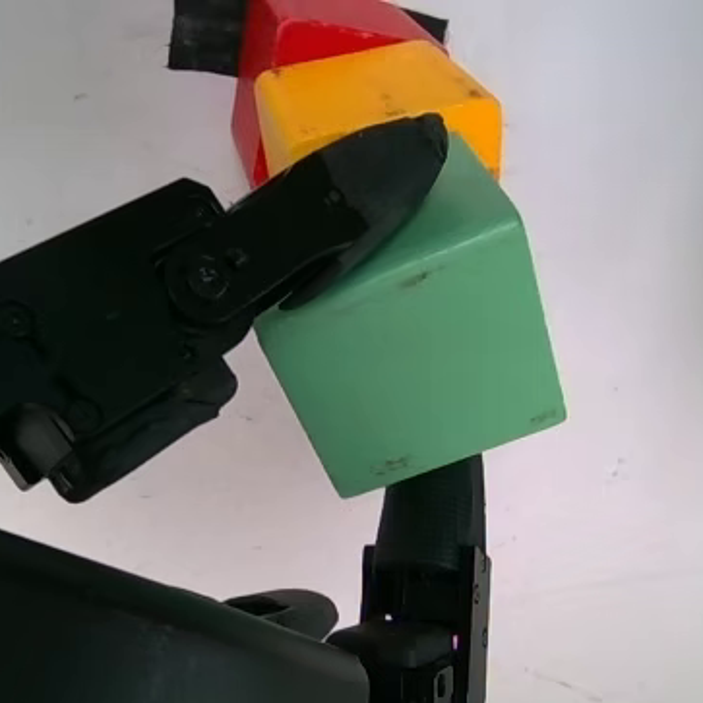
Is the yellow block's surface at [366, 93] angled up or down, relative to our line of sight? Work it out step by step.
Normal (right, down, forward): (-0.10, -0.80, -0.59)
Result: up

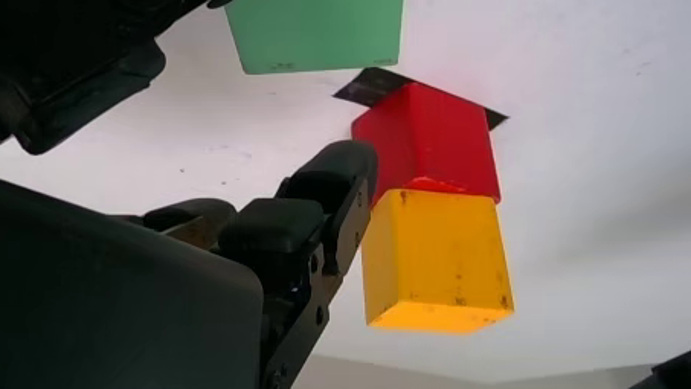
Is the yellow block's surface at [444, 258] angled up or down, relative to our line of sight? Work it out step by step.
Normal (right, down, forward): (0.24, -0.41, -0.88)
Result: up

